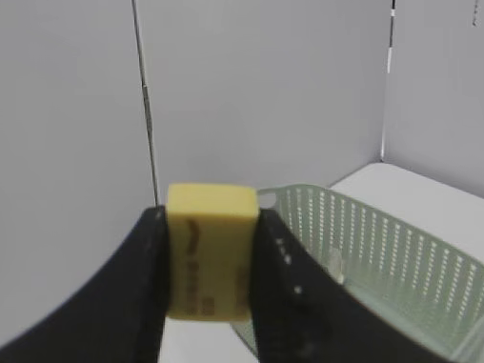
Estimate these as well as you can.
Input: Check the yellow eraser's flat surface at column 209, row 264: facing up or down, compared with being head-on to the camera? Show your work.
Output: Normal (right, down, forward): (0.06, 0.48, -0.87)
Result: Down
